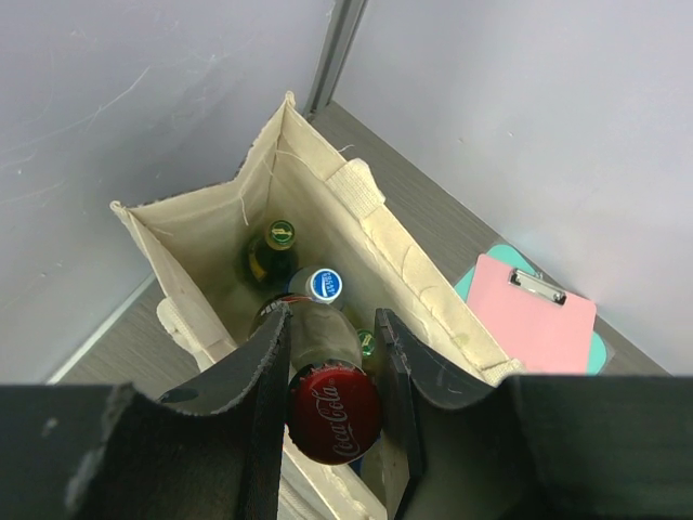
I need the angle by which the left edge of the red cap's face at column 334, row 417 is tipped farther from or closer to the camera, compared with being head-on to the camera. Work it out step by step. Normal (right, down, forward): x=0.05, y=-0.04, z=-1.00
Result: 1° closer to the camera.
